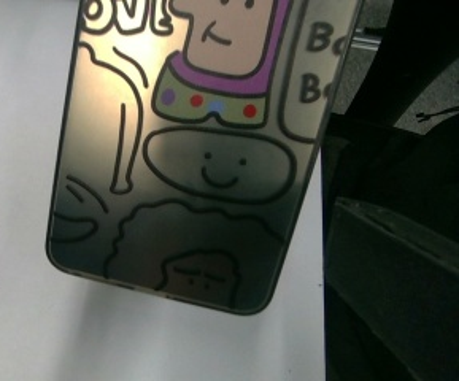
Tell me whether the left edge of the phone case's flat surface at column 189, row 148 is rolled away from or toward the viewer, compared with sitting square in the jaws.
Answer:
Away from the viewer
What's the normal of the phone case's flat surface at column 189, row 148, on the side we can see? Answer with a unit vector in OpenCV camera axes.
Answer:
(0.14, 0.20, -0.97)
